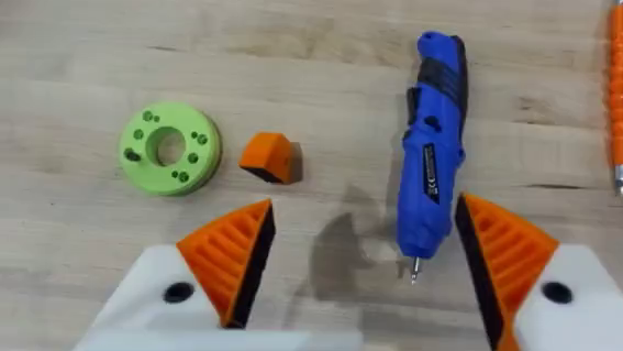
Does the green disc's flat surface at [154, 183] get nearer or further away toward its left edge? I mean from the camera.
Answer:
further away
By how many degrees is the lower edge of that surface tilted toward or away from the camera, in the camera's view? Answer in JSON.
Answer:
{"direction": "toward", "degrees": 10}
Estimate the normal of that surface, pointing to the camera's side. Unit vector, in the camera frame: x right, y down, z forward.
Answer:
x=-0.14, y=-0.17, z=-0.98
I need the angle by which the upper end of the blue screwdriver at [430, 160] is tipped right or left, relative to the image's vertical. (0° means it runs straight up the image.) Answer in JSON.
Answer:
{"direction": "right", "degrees": 7}
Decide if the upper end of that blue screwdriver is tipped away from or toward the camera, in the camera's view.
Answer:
away
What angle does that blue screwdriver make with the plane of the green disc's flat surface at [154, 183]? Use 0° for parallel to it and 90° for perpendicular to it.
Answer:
3 degrees
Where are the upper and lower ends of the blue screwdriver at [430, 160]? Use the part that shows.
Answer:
[446, 31] and [415, 283]
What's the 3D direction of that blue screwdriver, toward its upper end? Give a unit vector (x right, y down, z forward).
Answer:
x=0.18, y=-0.97, z=0.19
